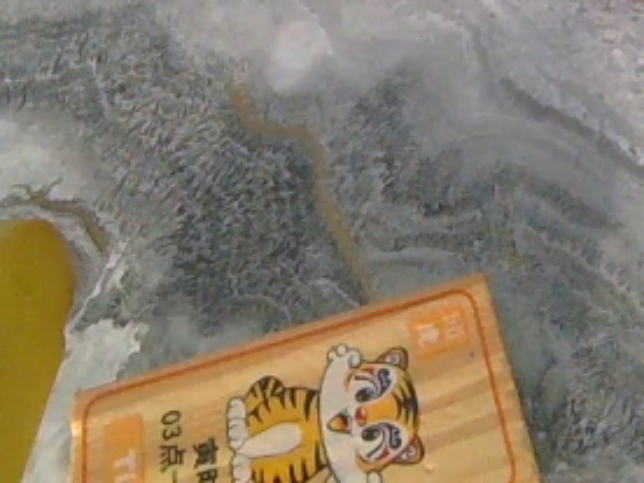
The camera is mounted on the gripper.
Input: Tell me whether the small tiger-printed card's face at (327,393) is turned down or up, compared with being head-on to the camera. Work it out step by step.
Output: Normal (right, down, forward): x=-0.23, y=-0.28, z=-0.93
Result: up
